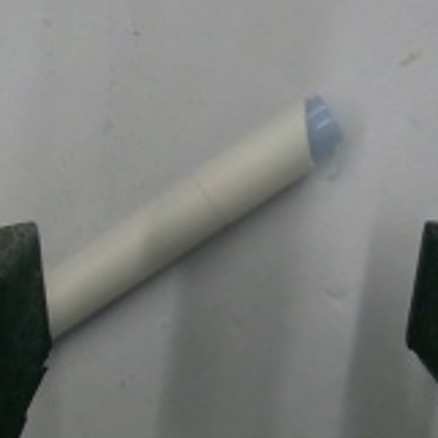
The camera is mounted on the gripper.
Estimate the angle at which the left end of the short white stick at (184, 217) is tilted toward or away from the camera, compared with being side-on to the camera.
away by 7 degrees
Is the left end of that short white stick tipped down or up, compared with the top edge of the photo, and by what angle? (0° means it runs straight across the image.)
down by 34 degrees
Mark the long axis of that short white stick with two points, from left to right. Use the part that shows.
(38, 316) and (335, 115)
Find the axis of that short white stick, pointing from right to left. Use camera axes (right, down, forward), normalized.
[-0.83, 0.55, 0.06]
